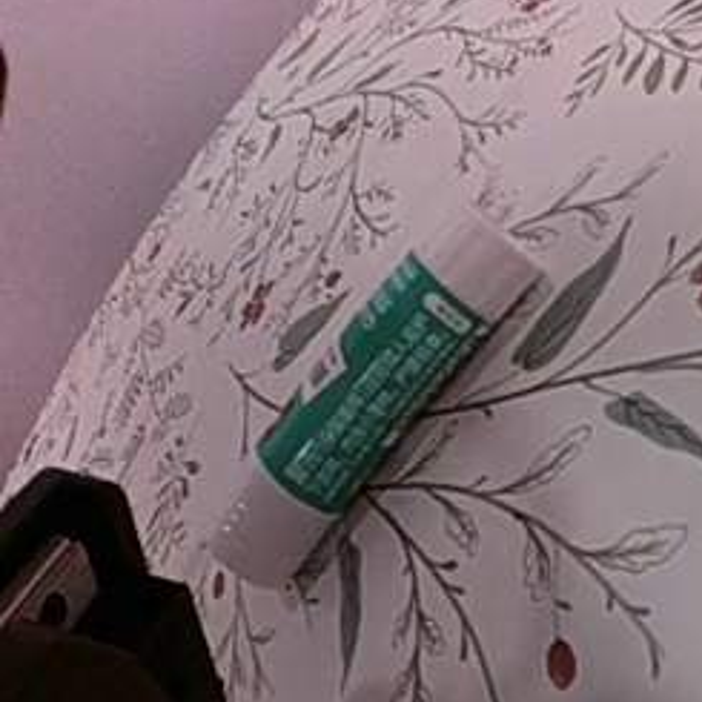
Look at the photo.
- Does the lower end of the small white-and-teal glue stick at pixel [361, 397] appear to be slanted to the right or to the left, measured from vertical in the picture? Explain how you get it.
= Ends: lower [240, 575]; upper [495, 229]
Result: To the left.
